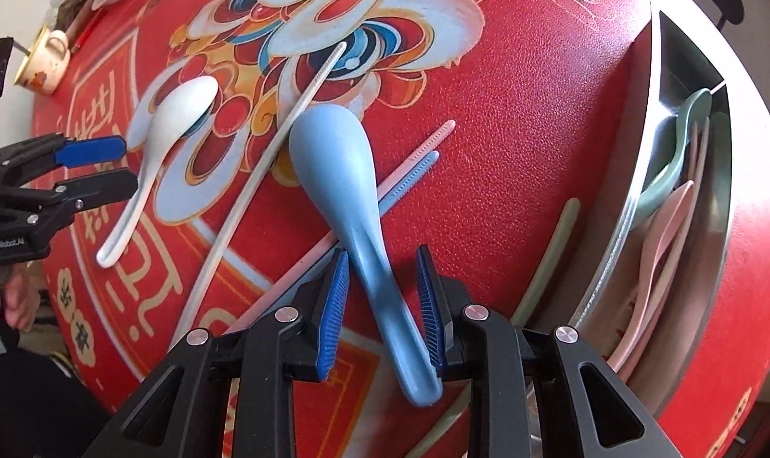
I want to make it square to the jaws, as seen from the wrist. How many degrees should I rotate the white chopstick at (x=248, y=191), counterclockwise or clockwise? Turn it counterclockwise by 31 degrees.
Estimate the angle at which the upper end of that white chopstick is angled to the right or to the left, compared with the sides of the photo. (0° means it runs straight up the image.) To the right by 29 degrees.
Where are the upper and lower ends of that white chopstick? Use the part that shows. (x=345, y=43) and (x=176, y=350)
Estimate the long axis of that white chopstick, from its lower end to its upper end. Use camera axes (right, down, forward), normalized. [0.48, -0.88, 0.04]
